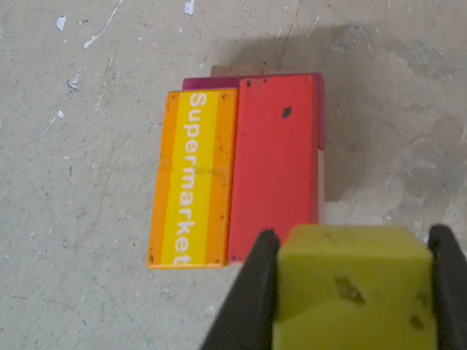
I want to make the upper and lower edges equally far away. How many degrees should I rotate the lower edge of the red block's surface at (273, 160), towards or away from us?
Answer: turn it away from us by 5°
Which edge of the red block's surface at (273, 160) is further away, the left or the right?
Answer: the left edge
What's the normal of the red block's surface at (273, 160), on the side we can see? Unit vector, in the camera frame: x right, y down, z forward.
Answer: (-0.31, -0.07, -0.95)
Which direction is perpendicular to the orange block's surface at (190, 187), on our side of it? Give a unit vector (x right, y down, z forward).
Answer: (-0.31, -0.07, -0.95)
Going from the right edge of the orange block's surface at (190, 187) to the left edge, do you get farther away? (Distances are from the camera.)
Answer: yes
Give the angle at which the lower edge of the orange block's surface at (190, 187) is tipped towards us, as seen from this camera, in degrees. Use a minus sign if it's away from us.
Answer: 4
